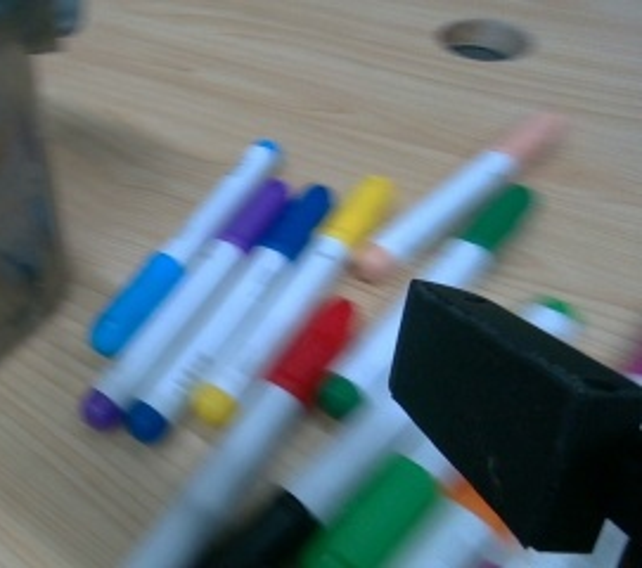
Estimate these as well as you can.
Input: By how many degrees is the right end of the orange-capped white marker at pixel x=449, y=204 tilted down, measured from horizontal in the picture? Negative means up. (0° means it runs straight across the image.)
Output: -38
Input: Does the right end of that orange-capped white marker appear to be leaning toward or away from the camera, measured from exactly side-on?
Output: Away
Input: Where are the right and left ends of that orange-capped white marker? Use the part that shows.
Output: x=561, y=116 and x=358, y=275
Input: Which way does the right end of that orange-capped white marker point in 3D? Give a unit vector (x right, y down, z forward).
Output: (0.66, -0.53, 0.54)
